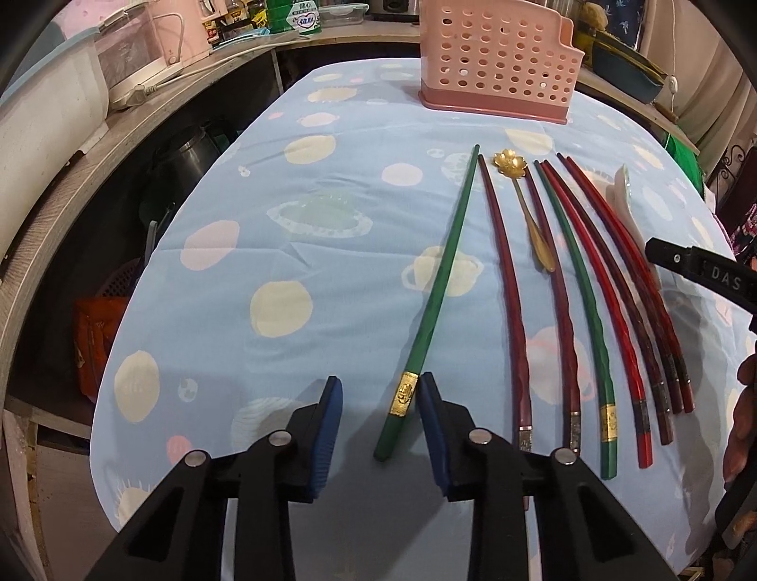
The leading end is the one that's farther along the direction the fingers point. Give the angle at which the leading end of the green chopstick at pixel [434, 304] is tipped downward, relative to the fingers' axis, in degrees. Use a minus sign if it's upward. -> -48
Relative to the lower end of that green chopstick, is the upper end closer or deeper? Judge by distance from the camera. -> Deeper.
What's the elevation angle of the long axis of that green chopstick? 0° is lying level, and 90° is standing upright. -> 0 degrees.
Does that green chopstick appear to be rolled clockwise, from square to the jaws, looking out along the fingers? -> Yes.
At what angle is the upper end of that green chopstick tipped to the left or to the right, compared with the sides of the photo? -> 17 degrees to the right.
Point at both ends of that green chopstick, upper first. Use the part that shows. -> [477, 144] and [379, 461]
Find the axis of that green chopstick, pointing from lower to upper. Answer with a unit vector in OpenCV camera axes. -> [0.35, -0.81, 0.48]
